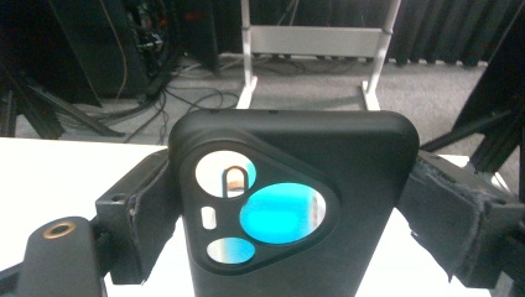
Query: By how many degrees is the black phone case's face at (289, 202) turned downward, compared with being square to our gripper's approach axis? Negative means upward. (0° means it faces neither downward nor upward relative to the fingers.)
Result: 7
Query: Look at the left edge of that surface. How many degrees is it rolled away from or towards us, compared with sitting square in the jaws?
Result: 3° towards
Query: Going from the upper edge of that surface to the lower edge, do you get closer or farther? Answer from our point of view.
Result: Farther
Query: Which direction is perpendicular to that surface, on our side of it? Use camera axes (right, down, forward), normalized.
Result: [0.07, 0.42, -0.91]
